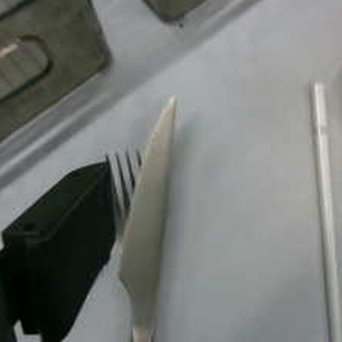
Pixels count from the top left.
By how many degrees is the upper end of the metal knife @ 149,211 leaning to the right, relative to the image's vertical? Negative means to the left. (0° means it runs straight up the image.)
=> 9
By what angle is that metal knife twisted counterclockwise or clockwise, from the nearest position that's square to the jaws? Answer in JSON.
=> {"direction": "CW", "degrees": 8}
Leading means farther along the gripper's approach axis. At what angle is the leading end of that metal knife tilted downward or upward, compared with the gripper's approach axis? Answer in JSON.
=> {"direction": "up", "degrees": 64}
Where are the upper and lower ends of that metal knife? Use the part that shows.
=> 167,97 and 130,341
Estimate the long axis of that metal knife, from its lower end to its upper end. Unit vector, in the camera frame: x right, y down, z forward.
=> (0.14, -0.99, 0.09)
